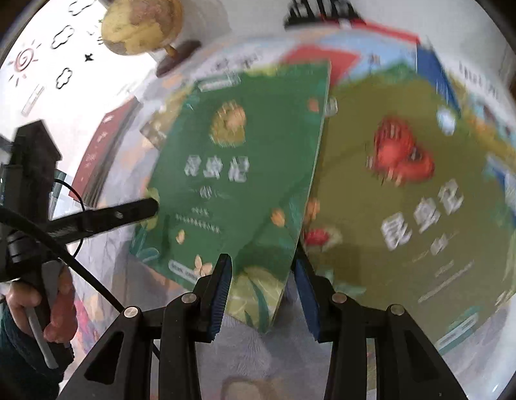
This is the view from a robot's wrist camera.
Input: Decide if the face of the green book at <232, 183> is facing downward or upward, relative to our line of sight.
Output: upward
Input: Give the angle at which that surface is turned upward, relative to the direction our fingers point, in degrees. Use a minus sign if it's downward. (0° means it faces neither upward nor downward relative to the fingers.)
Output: 29
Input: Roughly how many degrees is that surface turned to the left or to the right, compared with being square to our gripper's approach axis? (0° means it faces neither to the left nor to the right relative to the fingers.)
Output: to the left by 26 degrees
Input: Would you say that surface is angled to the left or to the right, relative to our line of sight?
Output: to the left
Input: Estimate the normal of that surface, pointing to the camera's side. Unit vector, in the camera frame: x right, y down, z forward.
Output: (-0.40, -0.26, -0.88)
